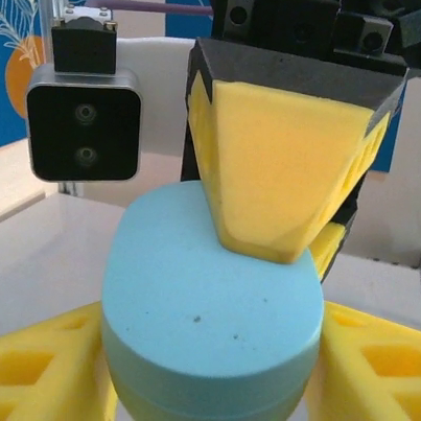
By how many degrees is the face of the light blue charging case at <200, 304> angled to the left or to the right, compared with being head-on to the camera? to the right by 3 deg
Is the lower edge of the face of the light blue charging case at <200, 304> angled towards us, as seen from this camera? yes
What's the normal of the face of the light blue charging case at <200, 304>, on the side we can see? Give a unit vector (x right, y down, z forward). x=0.07, y=-0.70, z=-0.71
